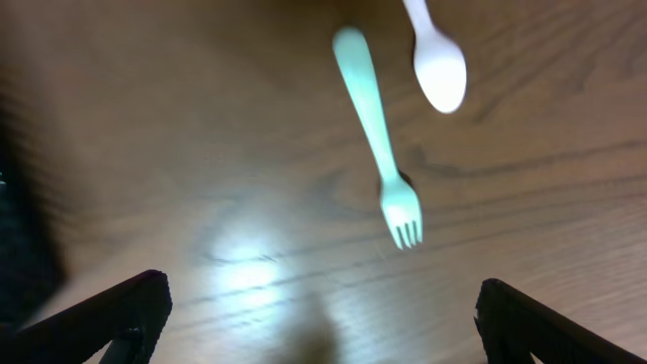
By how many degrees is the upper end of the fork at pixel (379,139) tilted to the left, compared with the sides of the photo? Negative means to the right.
17
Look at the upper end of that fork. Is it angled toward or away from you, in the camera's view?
Toward.
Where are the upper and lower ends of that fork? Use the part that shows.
(344,28) and (412,246)
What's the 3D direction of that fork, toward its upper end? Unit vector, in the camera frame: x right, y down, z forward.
(-0.33, -0.92, -0.21)
